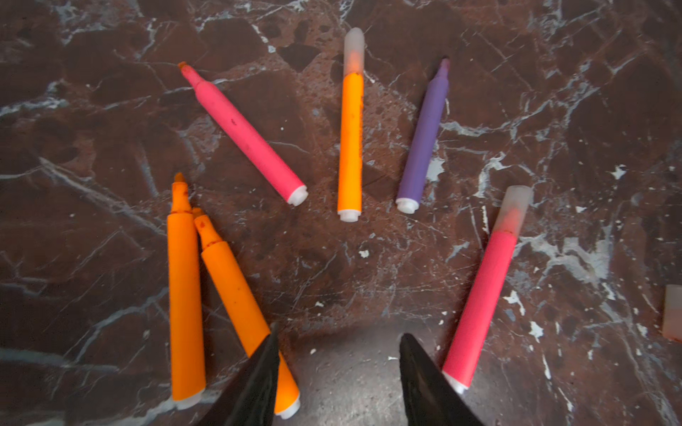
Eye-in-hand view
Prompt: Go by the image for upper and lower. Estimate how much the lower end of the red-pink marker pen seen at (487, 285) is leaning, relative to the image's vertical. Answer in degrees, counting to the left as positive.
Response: 19

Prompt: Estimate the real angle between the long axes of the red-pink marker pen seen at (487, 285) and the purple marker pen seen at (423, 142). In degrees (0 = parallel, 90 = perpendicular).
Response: 10 deg.

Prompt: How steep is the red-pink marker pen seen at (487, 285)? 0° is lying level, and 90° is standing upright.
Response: 0 deg.

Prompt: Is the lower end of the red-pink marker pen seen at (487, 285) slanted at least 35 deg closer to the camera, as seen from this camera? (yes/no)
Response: No.

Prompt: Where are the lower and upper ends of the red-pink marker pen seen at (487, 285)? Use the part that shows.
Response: (451, 388) and (522, 185)

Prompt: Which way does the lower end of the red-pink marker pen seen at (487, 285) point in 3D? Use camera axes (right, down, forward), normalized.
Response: [-0.47, 0.86, -0.21]

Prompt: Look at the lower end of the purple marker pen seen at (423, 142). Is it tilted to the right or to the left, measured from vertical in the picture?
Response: Left.

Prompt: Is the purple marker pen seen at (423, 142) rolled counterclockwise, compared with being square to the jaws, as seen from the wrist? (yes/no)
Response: No.

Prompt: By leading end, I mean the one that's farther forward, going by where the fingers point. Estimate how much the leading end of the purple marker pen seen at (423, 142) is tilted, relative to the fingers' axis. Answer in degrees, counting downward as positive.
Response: -50

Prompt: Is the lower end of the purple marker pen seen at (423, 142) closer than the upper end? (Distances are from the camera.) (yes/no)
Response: Yes.

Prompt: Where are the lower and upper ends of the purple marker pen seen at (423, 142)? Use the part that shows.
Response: (405, 213) and (445, 58)

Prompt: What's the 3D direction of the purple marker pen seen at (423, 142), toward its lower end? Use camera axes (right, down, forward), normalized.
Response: [-0.31, 0.92, -0.22]

